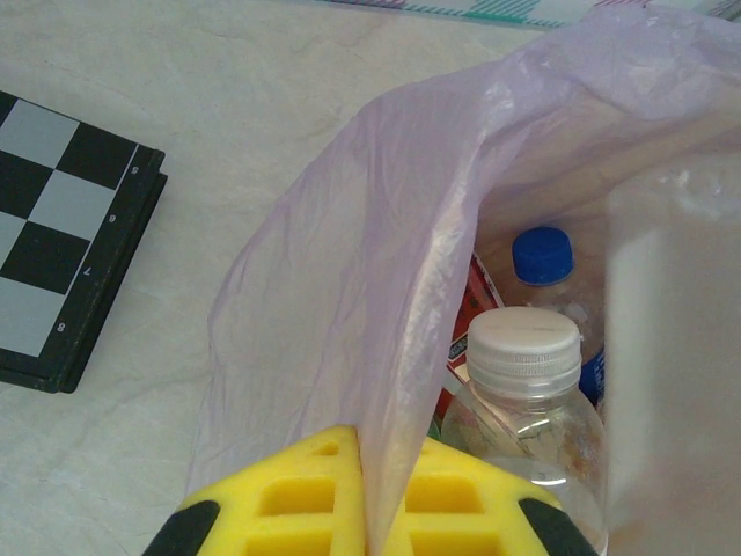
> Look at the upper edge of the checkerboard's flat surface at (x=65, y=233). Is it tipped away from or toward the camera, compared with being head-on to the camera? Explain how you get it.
Normal (right, down, forward): (0.36, -0.23, -0.90)
Result: Away from the camera
